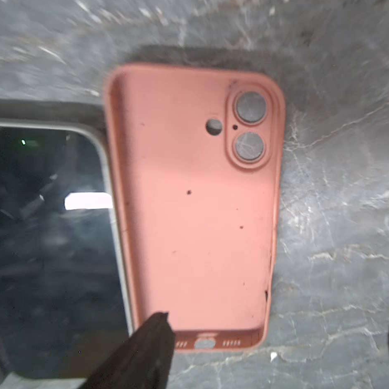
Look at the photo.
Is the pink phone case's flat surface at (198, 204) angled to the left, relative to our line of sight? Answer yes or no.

yes

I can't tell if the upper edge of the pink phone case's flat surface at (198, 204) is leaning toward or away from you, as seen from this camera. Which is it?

toward me

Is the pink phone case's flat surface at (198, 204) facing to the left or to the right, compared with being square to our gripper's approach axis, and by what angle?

to the right by 7 degrees

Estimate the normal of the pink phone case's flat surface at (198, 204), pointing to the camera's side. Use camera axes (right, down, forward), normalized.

x=-0.17, y=0.45, z=-0.88

